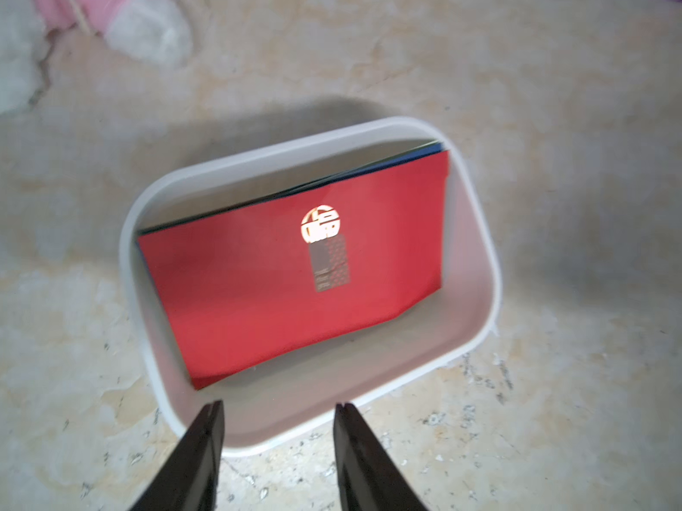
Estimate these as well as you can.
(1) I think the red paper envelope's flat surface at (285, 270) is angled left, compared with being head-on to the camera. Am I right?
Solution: no
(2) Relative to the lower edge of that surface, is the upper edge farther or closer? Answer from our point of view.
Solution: closer
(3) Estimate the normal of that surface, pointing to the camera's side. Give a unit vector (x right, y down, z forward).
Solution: [0.43, 0.29, -0.86]
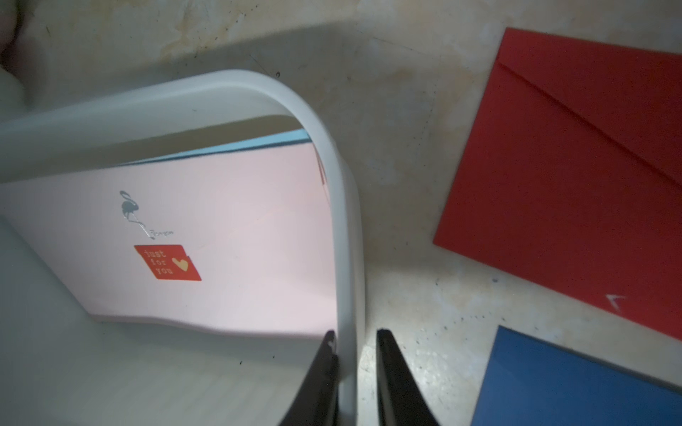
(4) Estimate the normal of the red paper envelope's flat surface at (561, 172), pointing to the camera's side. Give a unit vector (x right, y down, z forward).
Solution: [-0.30, 0.03, -0.95]
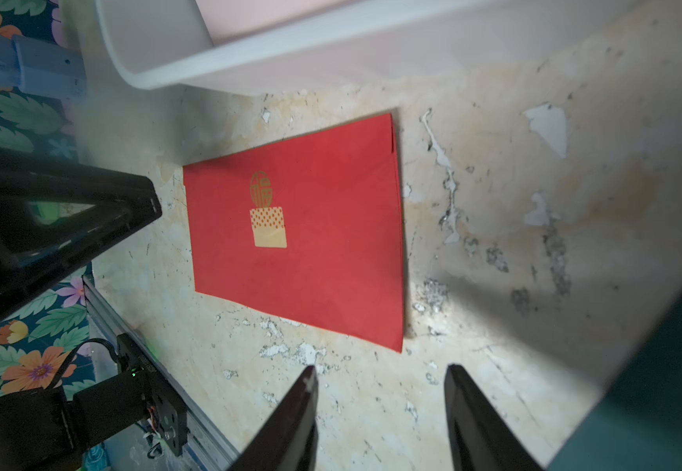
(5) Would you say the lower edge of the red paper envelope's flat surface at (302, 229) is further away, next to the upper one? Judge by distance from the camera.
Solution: yes
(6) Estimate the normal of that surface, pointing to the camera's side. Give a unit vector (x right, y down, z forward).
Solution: [-0.63, 0.15, -0.76]
